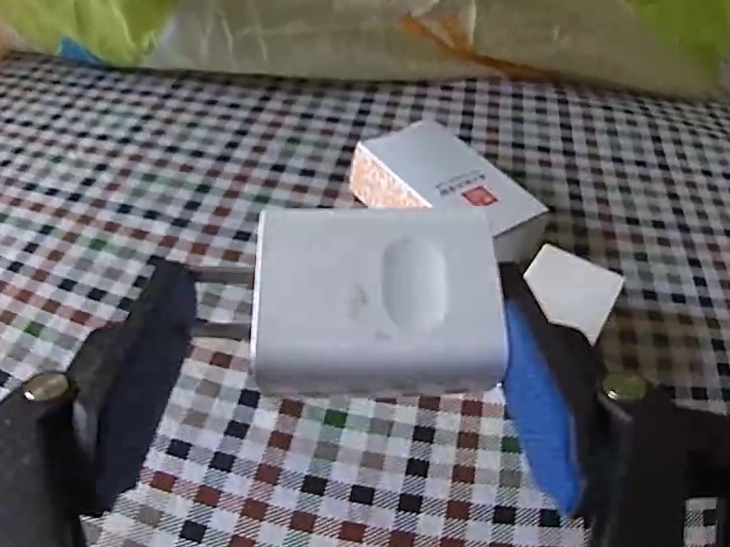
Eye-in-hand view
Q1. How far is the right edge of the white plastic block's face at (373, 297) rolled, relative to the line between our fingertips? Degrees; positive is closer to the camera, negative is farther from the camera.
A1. 1

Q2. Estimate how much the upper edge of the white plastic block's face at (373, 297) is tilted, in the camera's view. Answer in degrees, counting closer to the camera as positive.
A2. -22

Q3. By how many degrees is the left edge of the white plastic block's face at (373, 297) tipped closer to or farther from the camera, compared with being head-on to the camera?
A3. 3 deg closer.

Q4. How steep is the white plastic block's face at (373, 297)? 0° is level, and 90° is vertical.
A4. 18 deg.

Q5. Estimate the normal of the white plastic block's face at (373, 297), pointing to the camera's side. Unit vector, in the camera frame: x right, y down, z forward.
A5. [0.04, -0.41, -0.91]

